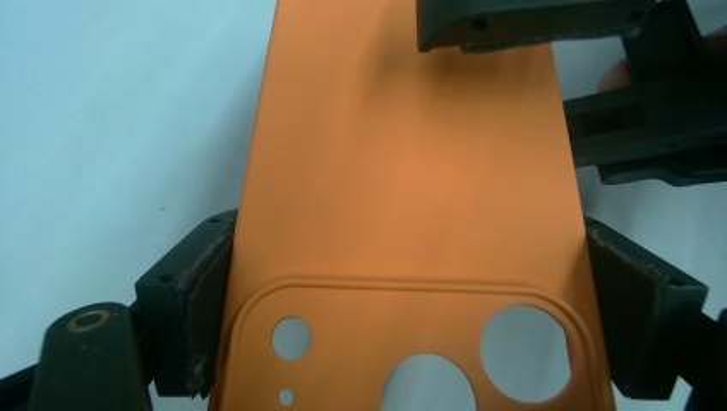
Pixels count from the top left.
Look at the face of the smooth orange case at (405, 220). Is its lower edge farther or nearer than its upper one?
Nearer.
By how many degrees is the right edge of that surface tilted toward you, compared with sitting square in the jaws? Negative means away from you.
0
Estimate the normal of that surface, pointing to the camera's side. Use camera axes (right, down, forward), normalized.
x=-0.01, y=-0.32, z=-0.95
